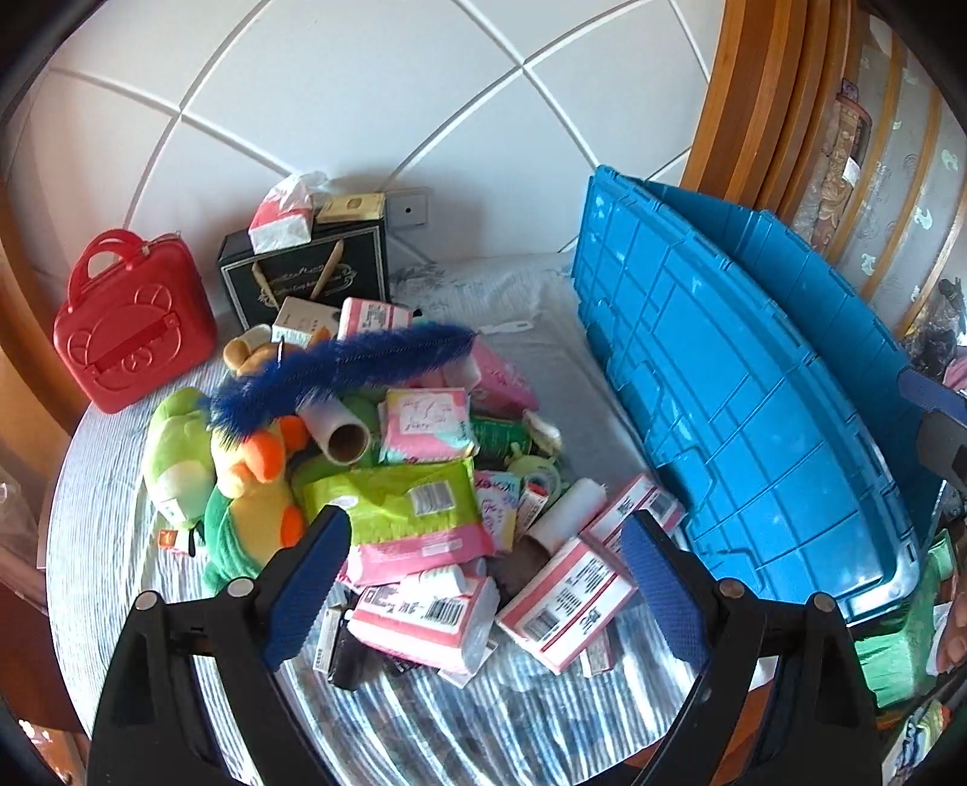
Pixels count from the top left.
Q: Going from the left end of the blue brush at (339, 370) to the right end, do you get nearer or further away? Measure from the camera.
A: further away
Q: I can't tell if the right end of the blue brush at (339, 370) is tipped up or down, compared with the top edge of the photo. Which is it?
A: up
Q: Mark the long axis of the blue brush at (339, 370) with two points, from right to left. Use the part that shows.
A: (475, 333) and (208, 414)
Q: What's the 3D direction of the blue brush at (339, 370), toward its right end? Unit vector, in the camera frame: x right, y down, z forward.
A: [0.65, -0.28, 0.70]
